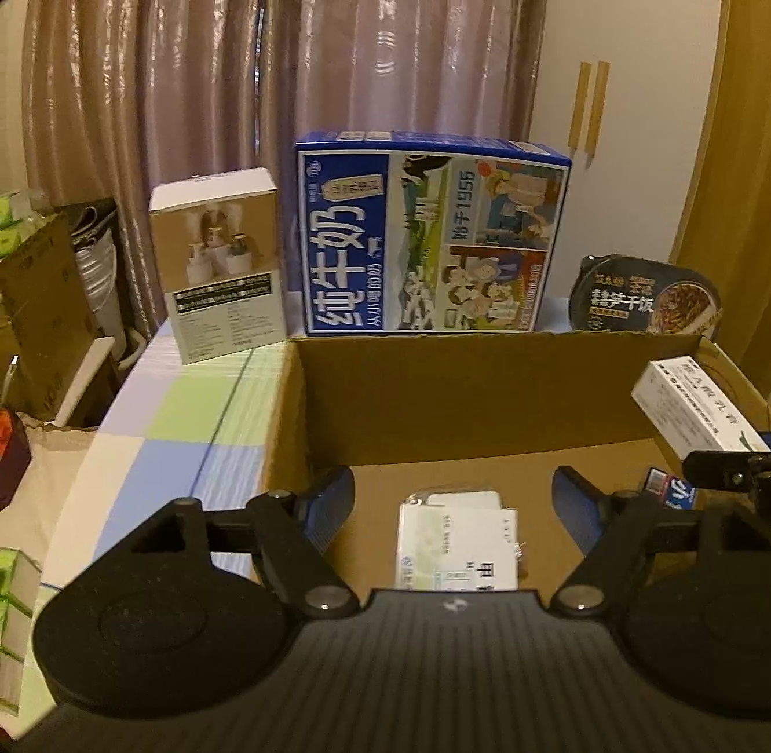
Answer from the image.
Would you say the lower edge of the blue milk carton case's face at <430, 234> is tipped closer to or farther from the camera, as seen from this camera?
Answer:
farther
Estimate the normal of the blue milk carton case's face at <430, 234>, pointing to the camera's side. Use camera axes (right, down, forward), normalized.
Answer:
[0.03, 0.64, -0.77]
